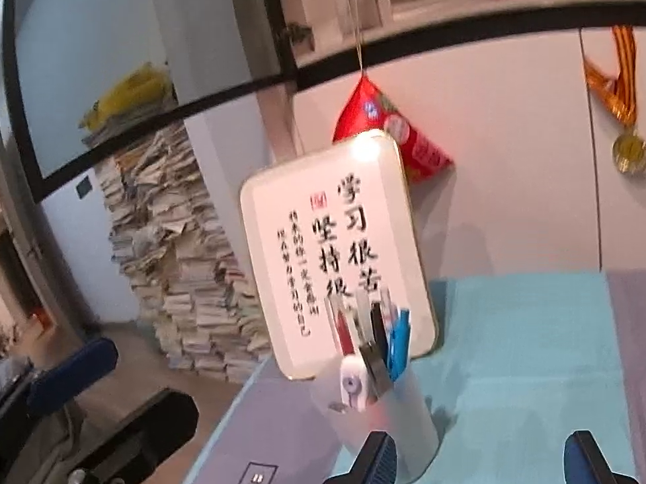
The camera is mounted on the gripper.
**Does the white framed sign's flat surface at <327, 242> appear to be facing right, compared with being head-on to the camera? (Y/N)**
N

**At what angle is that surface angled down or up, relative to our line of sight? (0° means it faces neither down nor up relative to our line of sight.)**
0 degrees

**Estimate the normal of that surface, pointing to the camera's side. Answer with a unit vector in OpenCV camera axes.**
x=-0.36, y=-0.01, z=-0.93

